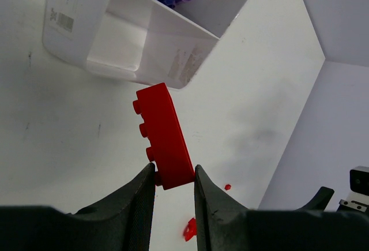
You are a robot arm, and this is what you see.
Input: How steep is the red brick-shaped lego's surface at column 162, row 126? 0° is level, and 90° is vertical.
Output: 54 deg.
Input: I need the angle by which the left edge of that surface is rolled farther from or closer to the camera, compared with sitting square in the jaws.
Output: 3 deg closer to the camera.
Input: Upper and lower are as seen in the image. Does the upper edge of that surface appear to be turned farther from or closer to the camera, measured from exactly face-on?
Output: Farther from the camera.
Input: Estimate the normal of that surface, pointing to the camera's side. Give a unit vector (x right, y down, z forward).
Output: [0.05, -0.15, -0.99]
